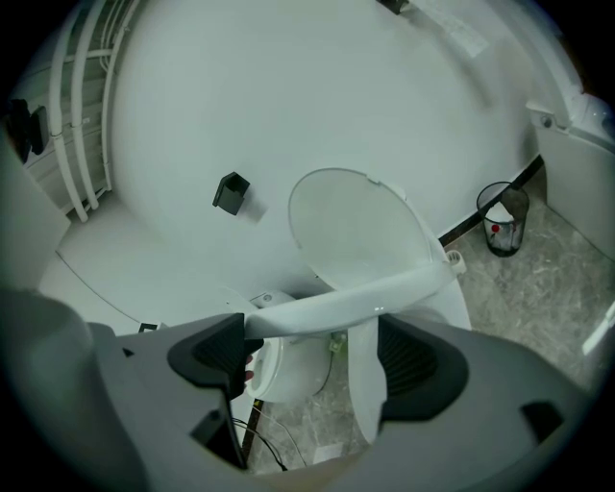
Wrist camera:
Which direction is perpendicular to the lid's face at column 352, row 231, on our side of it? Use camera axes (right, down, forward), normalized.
x=-0.35, y=0.52, z=-0.78
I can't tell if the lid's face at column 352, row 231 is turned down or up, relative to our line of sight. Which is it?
down
